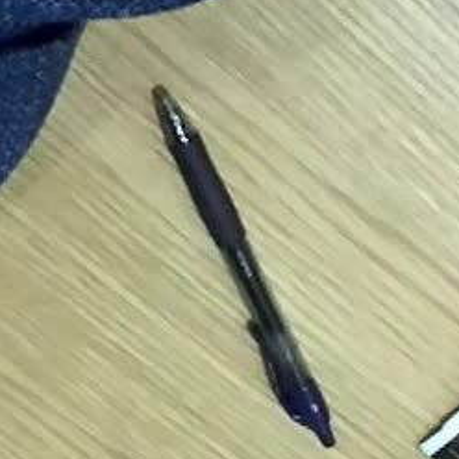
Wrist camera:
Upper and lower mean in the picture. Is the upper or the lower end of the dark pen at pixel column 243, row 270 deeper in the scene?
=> lower
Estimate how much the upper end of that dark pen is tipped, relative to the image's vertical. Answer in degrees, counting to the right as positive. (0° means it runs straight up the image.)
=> -24
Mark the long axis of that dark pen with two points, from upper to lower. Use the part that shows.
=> column 161, row 84 and column 323, row 450
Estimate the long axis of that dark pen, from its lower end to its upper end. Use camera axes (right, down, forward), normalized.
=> (-0.39, -0.86, -0.33)
